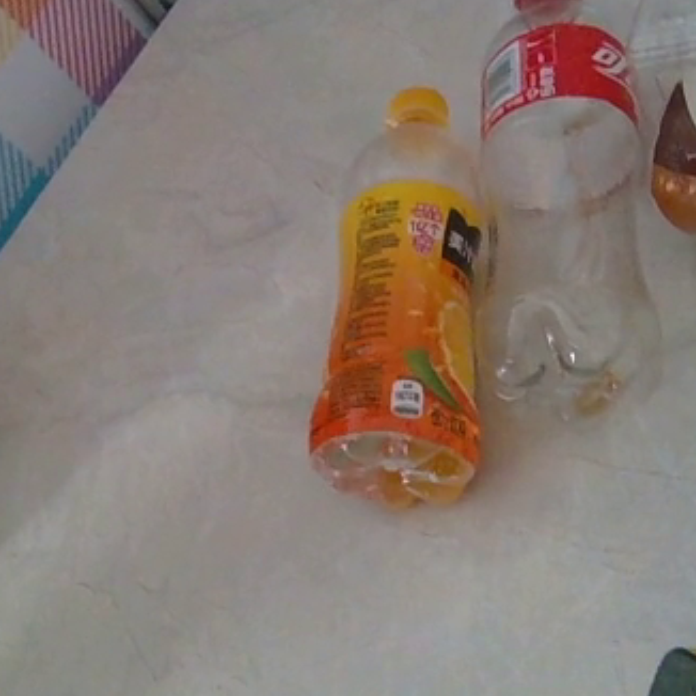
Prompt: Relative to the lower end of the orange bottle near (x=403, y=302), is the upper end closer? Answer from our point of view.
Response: no

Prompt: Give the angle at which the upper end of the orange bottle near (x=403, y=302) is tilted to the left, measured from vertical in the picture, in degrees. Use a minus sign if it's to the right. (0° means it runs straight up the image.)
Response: -3

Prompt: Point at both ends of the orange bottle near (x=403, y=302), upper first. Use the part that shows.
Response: (x=413, y=88) and (x=393, y=506)

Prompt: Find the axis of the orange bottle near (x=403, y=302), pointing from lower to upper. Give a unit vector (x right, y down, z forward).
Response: [0.07, -0.83, 0.56]

